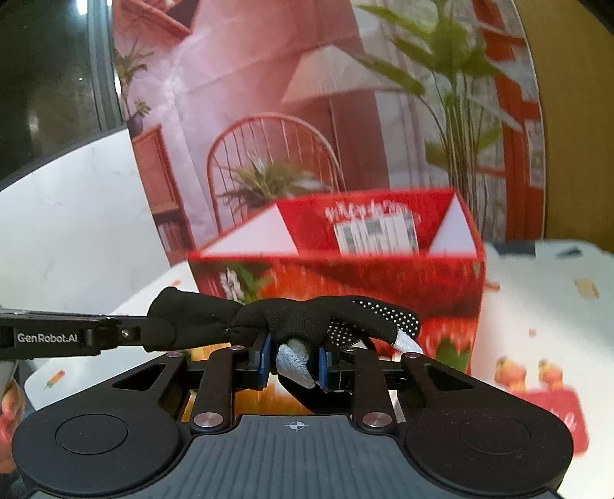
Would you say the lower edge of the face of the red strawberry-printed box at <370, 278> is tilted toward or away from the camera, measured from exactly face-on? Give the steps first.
Normal (right, down, forward): x=-0.39, y=0.41, z=-0.82
Result: Away
